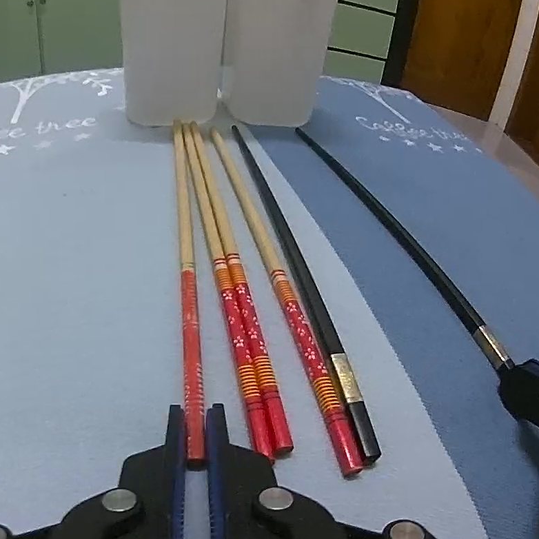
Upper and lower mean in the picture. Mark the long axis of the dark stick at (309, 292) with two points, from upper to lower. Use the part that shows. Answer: (232, 127) and (374, 463)
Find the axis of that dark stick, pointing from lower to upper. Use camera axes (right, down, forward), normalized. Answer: (-0.24, -0.66, 0.71)
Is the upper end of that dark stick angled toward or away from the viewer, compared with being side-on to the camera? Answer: Away.
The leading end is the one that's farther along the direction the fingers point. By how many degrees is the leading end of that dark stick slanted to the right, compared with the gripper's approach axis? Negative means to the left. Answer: -8
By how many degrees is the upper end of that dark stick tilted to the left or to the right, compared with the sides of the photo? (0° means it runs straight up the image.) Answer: 23° left.
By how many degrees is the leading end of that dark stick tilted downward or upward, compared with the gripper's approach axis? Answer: 31° up.
